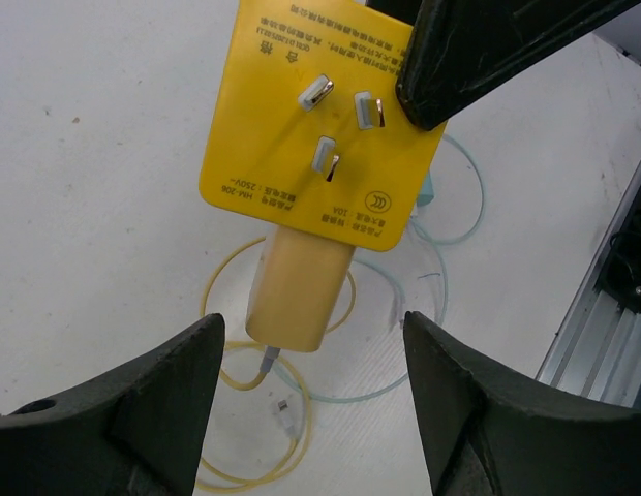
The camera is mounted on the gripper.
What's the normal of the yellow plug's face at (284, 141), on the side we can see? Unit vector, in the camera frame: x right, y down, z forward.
(0.01, 0.35, -0.94)
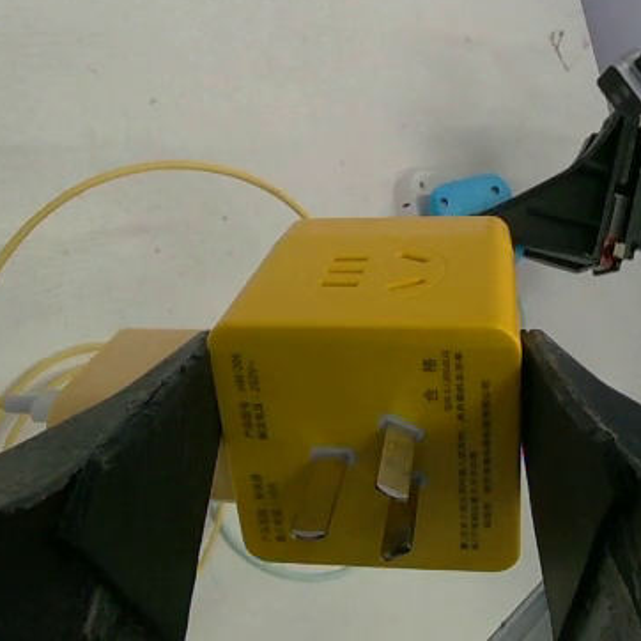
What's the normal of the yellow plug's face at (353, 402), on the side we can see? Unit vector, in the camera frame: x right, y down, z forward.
(-0.22, 0.38, -0.90)
